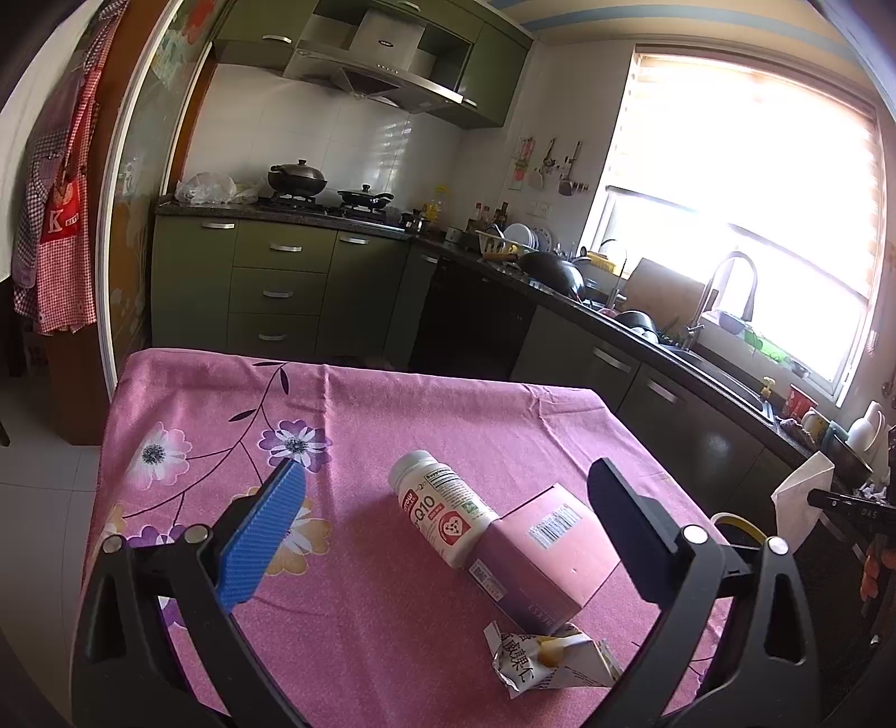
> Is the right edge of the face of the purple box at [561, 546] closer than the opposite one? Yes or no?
No
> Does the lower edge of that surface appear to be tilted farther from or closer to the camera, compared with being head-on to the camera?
Closer to the camera
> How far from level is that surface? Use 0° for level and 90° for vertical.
0°
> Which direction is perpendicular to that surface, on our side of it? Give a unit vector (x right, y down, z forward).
[0.28, -0.87, -0.40]
